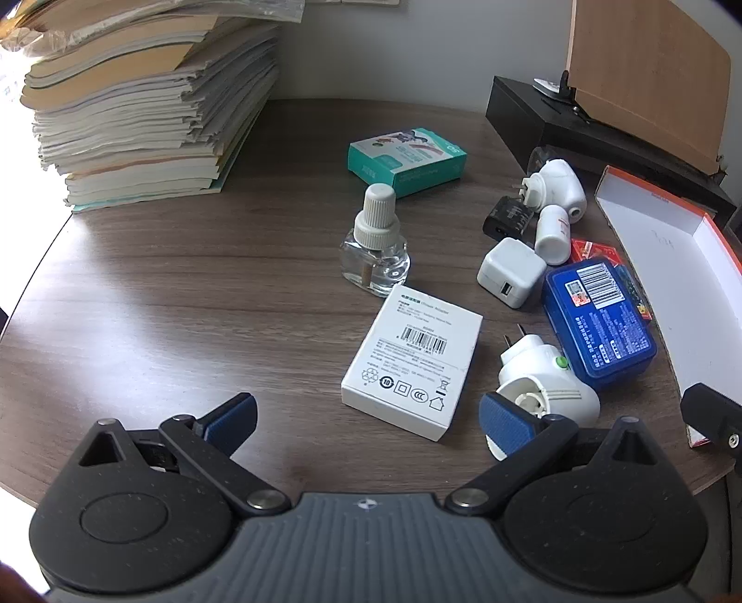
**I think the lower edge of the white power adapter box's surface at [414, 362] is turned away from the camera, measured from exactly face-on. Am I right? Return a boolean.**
false

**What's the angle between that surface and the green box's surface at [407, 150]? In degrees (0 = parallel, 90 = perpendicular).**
3°

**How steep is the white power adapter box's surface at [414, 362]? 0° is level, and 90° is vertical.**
3°

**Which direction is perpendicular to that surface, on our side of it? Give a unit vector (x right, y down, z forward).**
(0.05, -0.58, -0.81)

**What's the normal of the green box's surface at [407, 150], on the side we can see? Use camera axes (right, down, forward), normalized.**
(0.08, -0.61, -0.79)

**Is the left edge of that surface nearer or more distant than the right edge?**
nearer

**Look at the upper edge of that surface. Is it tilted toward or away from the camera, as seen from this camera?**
away from the camera

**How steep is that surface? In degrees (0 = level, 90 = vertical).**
1°

